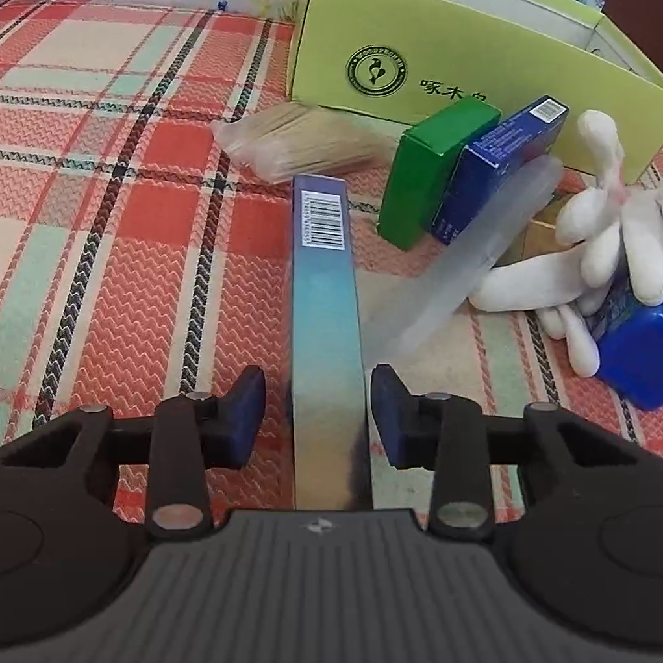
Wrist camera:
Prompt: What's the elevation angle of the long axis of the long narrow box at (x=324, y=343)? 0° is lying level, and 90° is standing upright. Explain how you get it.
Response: Ends: upper (x=318, y=174); lower (x=331, y=511)
Axis, lower to upper (right, down, forward): [-0.04, -0.88, 0.47]
Up: [0.24, -0.50, -0.84]
Result: 2 degrees

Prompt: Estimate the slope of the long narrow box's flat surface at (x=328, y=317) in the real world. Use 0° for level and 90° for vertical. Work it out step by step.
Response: Normal (right, down, forward): [0.19, -0.46, -0.87]
Up: [0.24, -0.50, -0.84]
Result: 4 degrees

